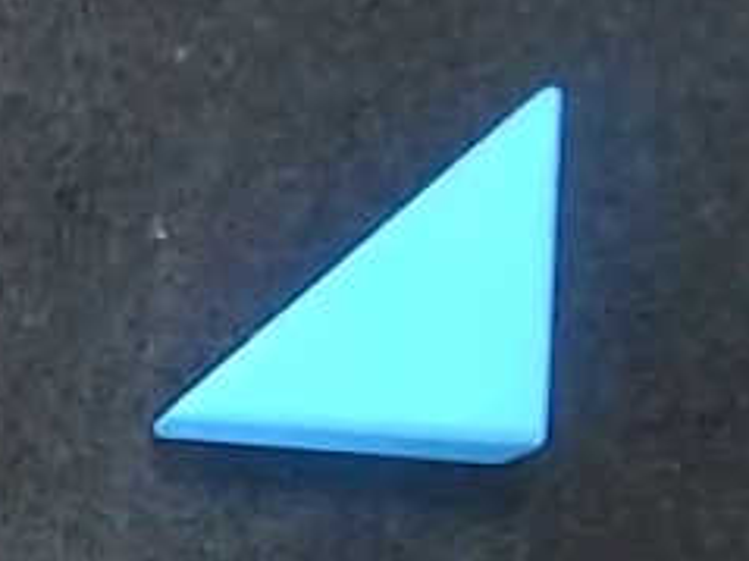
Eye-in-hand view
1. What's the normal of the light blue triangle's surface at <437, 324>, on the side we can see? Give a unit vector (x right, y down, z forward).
x=0.37, y=-0.23, z=-0.90
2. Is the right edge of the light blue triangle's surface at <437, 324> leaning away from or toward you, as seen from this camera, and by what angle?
Away by 25 deg
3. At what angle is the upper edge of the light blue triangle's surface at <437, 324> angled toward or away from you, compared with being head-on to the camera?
Away by 12 deg
